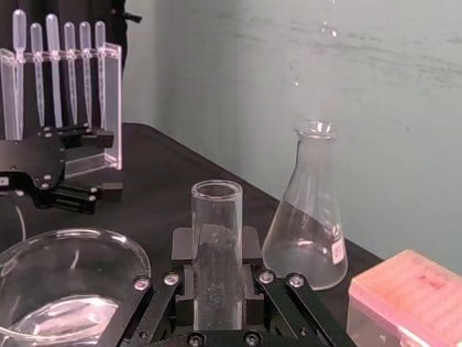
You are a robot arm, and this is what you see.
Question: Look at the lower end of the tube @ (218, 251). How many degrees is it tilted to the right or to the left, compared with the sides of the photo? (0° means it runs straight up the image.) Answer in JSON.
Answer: {"direction": "none", "degrees": 0}

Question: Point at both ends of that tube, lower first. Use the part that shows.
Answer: (218, 330) and (218, 180)

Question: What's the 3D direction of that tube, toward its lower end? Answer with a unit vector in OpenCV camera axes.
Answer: (-0.01, 1.00, 0.07)

